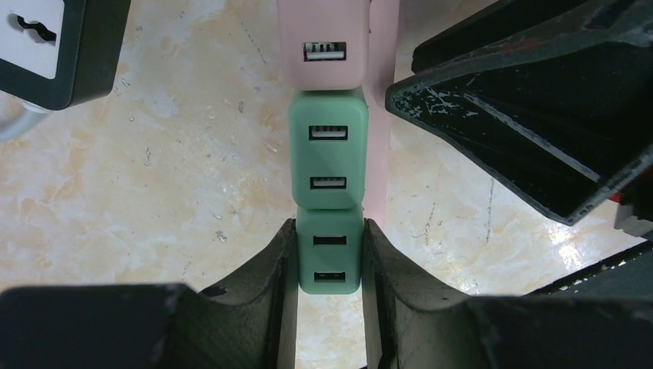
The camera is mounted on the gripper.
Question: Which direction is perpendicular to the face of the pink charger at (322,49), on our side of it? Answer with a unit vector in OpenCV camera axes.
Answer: x=-0.01, y=0.46, z=-0.89

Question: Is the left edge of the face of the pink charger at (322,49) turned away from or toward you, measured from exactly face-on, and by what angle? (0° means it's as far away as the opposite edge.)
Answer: Away from me by 1°.

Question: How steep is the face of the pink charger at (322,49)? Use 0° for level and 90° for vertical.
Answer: 1°.

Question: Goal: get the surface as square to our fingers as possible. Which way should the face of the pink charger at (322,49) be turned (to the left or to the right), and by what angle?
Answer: 0°.

